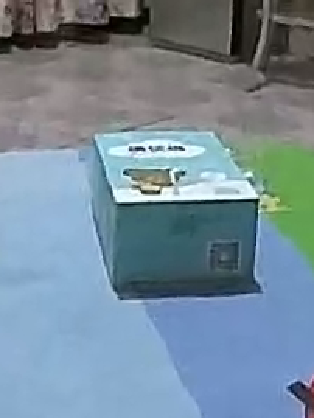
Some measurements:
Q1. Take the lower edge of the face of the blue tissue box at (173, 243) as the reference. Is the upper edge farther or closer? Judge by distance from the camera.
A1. closer

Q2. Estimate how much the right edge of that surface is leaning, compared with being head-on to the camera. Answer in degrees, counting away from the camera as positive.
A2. 10

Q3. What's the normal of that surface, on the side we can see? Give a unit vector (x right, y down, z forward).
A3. x=0.15, y=0.31, z=-0.94

